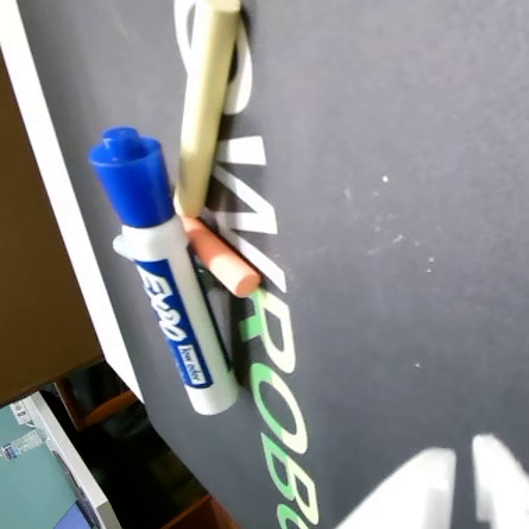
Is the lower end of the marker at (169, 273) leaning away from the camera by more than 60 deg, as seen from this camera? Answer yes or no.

No

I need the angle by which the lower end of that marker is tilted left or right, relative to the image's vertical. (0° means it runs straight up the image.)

Right by 19 deg

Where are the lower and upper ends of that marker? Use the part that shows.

(218, 413) and (118, 127)

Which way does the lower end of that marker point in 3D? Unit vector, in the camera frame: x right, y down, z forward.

x=0.16, y=0.79, z=0.59

